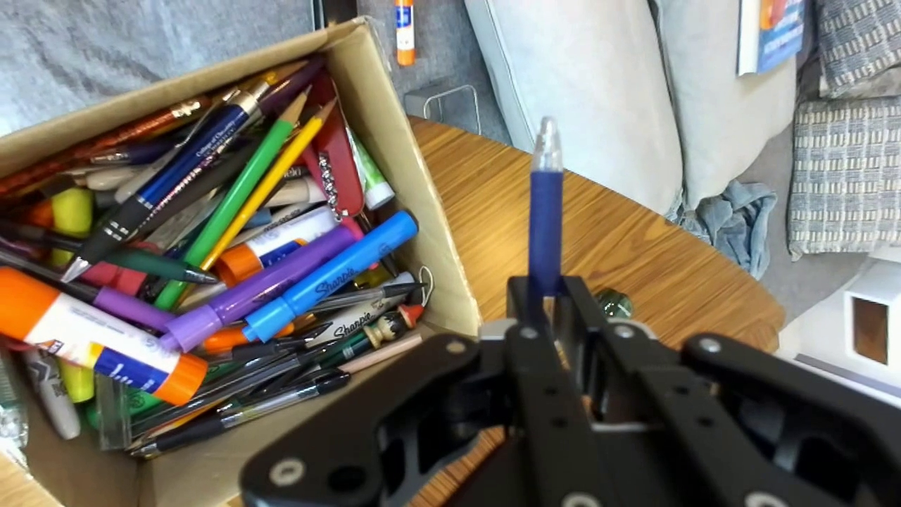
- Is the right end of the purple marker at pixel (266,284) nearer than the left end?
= No
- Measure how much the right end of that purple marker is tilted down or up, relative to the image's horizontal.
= Up by 31 degrees
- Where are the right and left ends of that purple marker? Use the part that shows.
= (355,229) and (163,347)
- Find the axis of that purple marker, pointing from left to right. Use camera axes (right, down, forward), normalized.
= x=0.67, y=-0.50, z=0.55
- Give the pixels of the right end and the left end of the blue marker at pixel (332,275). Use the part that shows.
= (413,218) and (245,336)
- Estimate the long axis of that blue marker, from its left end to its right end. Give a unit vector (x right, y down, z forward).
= x=0.74, y=-0.56, z=0.37
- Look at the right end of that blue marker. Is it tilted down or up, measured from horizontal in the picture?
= Up
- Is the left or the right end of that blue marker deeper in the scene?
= Right
